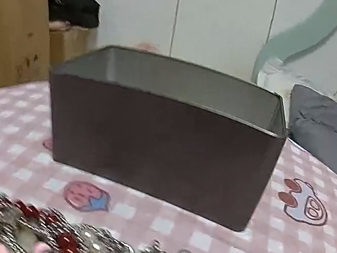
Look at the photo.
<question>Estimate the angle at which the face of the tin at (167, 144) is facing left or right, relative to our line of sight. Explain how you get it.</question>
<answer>Normal (right, down, forward): x=-0.29, y=0.36, z=-0.89
Result: Left by 19°</answer>
